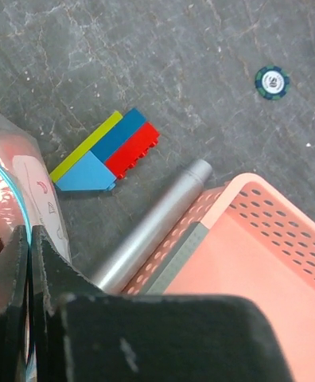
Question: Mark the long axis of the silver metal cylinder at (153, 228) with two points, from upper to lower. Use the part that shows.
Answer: (205, 161) and (103, 291)

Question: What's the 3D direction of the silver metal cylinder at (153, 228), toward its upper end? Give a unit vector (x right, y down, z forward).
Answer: [0.56, -0.73, 0.40]

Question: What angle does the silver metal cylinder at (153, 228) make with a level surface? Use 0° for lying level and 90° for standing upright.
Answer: 3 deg

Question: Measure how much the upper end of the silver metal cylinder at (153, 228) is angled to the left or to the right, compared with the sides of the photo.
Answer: 38 deg to the right

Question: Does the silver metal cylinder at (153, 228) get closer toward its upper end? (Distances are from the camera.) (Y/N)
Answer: N

